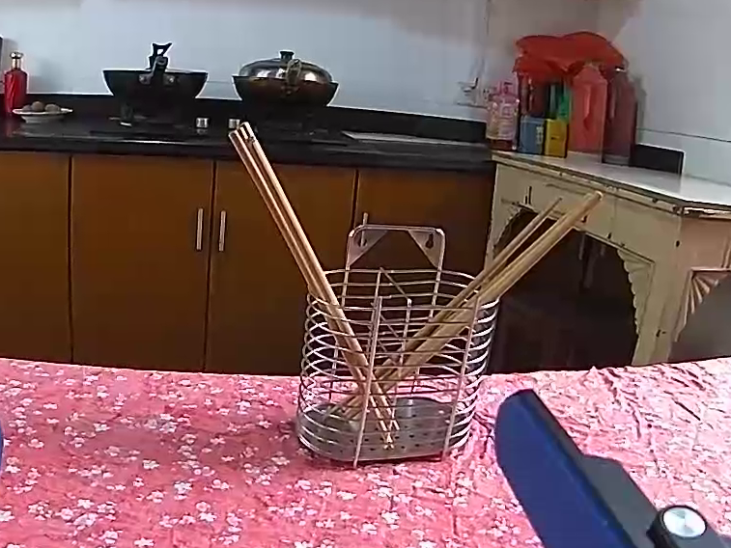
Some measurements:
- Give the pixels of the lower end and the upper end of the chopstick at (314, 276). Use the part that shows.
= (389, 426) and (237, 126)
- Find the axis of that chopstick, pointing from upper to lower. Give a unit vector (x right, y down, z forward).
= (0.43, 0.88, 0.22)
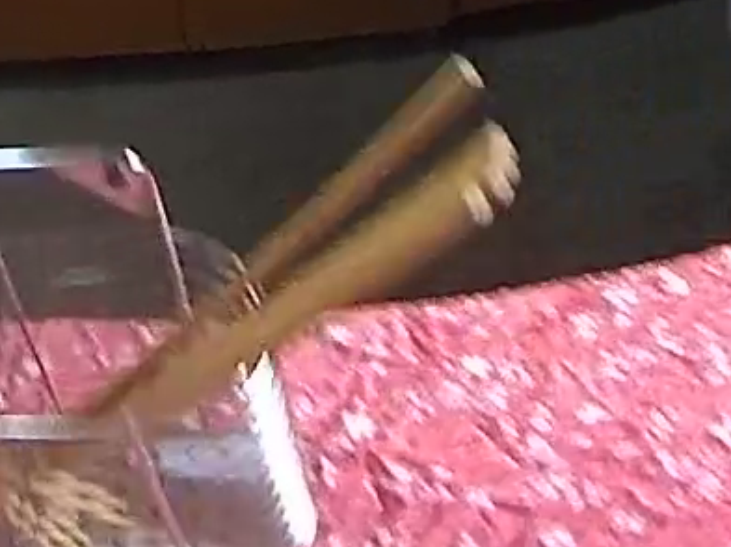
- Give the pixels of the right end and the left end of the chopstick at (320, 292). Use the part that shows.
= (522, 156) and (109, 409)
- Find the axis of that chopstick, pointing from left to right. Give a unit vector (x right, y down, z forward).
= (0.61, -0.42, -0.67)
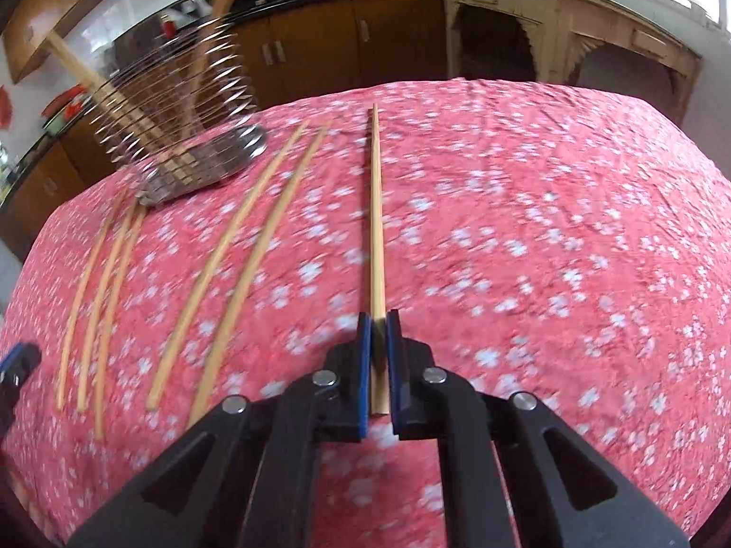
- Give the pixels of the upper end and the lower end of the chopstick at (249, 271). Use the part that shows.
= (328, 122) and (194, 429)
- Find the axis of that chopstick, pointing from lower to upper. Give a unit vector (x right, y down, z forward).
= (0.18, -0.83, 0.53)
